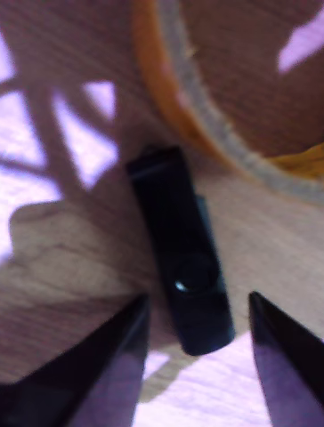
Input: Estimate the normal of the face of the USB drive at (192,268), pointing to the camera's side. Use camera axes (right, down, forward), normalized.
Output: (0.05, 0.29, -0.96)
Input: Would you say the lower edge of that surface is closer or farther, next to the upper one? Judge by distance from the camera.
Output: farther
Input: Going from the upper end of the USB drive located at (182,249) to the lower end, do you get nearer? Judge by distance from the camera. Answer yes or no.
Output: no
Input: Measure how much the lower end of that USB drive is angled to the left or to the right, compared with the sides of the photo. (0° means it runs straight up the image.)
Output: right by 16 deg
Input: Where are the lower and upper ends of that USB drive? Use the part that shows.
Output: (211,352) and (154,149)
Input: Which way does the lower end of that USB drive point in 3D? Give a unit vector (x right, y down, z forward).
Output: (0.27, 0.92, 0.28)
